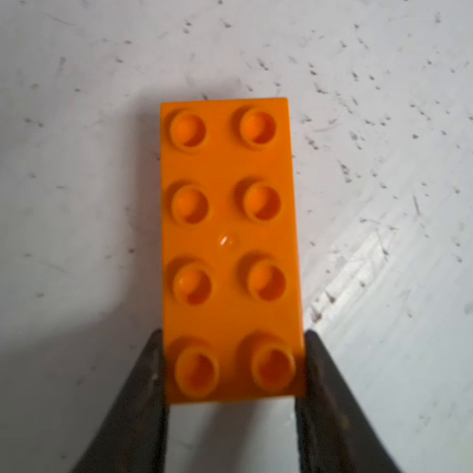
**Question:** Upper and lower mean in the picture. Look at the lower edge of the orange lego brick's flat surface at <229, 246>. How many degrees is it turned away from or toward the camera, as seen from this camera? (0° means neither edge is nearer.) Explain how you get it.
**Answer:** Normal (right, down, forward): (0.07, 0.06, -1.00)
Result: Away from the camera by 5 degrees.

